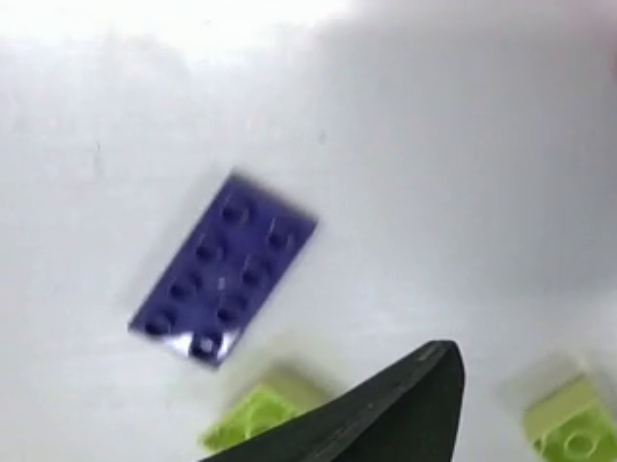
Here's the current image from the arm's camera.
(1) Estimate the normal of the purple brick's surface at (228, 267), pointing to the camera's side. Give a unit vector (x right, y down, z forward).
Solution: (-0.10, 0.26, -0.96)
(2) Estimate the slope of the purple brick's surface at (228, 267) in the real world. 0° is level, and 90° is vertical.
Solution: 3°
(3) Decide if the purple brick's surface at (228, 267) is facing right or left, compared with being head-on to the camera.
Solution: left
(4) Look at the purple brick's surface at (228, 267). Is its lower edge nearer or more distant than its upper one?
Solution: more distant
